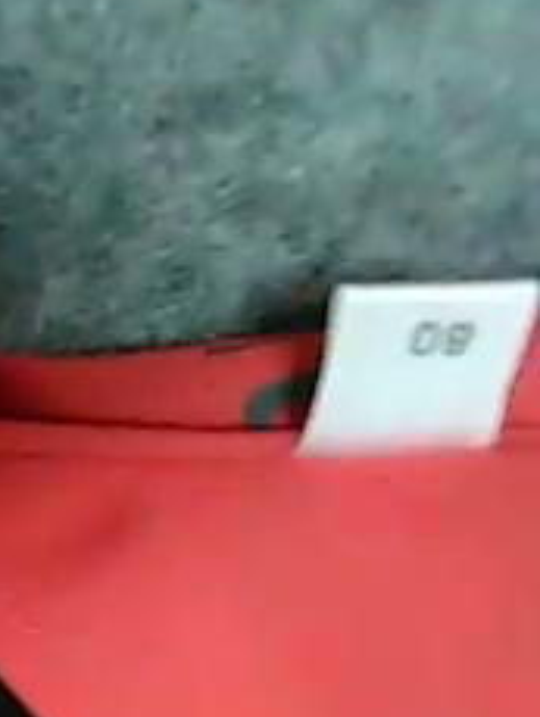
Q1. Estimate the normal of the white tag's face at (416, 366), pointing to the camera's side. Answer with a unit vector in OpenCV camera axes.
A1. [0.35, 0.43, -0.83]

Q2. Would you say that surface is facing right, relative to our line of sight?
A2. Yep

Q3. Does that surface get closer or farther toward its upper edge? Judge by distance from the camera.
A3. Closer

